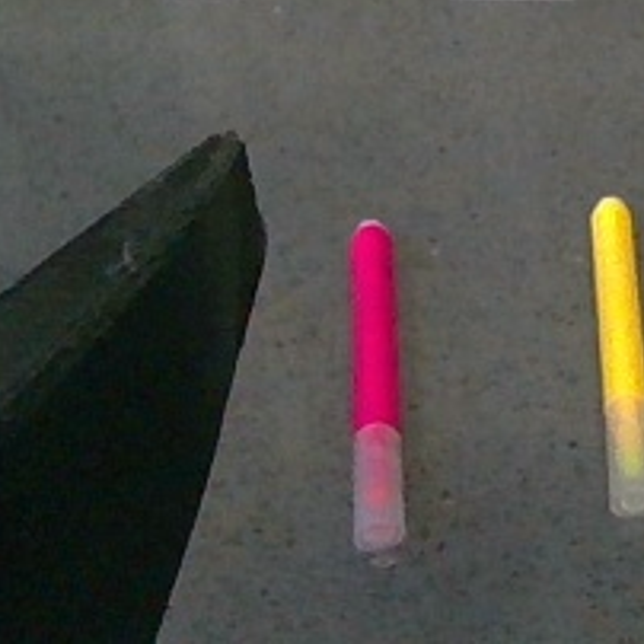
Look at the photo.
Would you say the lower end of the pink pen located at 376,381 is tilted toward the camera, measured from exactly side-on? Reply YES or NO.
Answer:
YES
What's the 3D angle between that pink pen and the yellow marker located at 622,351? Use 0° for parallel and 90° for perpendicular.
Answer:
7 deg
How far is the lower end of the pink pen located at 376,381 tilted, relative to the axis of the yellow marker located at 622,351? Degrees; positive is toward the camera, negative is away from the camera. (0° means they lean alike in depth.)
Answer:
1
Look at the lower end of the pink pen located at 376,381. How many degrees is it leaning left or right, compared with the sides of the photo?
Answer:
right by 2 deg
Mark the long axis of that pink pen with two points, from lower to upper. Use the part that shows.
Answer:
381,553 and 371,221
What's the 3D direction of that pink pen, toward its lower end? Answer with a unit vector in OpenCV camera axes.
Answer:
x=0.02, y=0.77, z=-0.64
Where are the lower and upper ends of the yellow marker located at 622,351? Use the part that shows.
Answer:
635,515 and 609,198
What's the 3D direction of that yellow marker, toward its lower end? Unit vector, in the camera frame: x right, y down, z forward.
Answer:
x=-0.09, y=0.78, z=-0.62
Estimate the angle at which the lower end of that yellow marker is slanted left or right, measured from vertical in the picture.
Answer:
right by 5 deg
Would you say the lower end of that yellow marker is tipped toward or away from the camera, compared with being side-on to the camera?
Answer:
toward the camera
